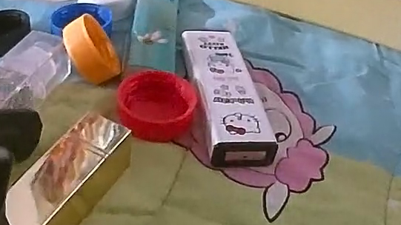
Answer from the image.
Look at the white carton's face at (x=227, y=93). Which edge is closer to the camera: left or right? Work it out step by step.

Normal (right, down, forward): x=0.12, y=-0.75, z=-0.65
Result: Left.

